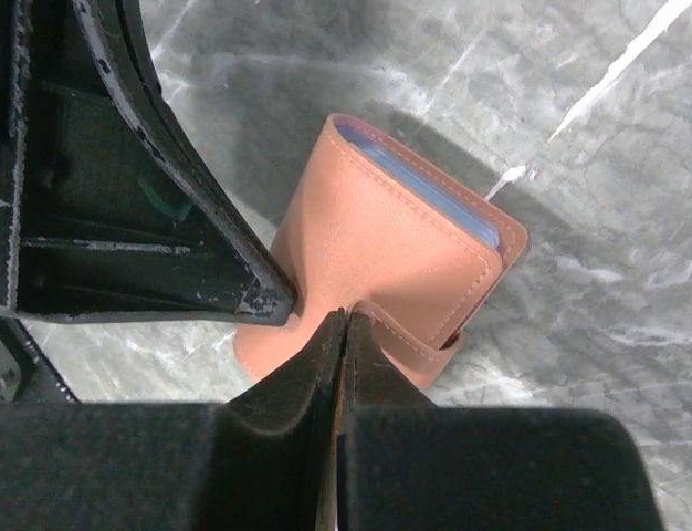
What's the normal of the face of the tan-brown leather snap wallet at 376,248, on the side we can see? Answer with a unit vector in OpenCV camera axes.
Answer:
[-0.56, 0.22, -0.79]
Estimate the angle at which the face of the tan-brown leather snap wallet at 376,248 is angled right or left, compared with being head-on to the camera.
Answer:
32 degrees left
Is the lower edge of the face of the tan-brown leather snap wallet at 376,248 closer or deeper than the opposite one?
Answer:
deeper
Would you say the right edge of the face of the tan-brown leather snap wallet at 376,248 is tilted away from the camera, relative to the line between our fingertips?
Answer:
no
